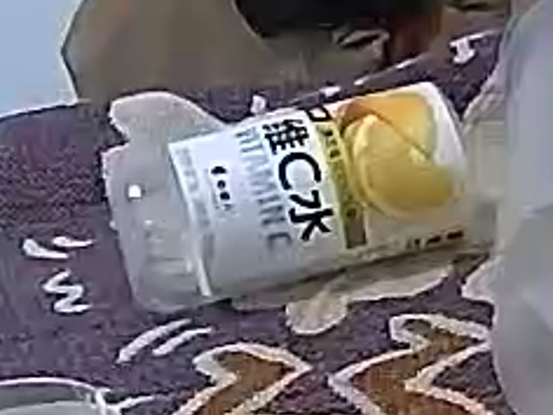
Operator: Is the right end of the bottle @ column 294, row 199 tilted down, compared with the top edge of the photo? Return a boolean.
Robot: False
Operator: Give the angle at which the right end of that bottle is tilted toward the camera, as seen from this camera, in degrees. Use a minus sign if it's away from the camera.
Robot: -4
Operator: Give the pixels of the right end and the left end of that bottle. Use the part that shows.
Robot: column 469, row 157 and column 118, row 243
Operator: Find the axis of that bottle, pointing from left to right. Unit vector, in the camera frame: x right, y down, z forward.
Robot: x=0.97, y=-0.25, z=0.06
